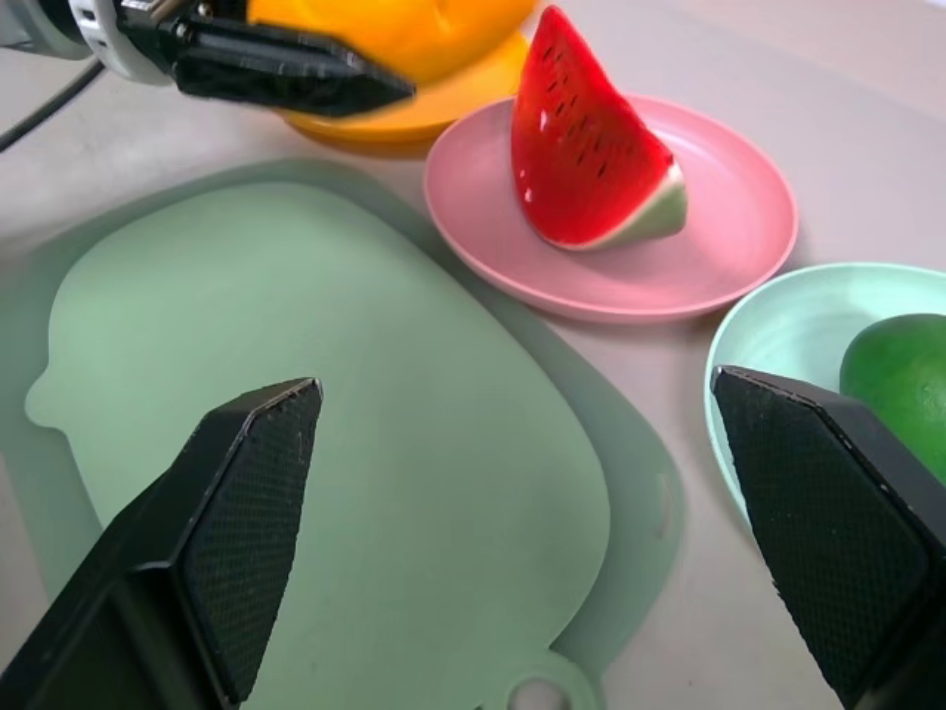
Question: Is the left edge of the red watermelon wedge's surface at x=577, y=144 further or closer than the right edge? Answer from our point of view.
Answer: further

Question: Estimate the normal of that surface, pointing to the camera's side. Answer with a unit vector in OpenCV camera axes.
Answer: (-0.88, -0.06, -0.48)

